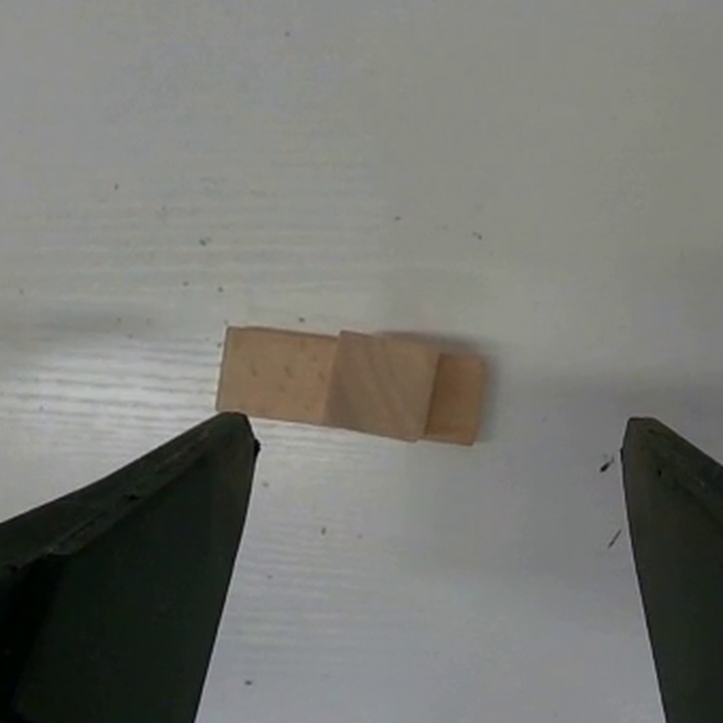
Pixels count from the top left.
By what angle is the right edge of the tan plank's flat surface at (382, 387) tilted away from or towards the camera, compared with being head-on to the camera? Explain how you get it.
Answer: Normal (right, down, forward): [-0.12, -0.03, -0.99]
Result: 6° towards the camera
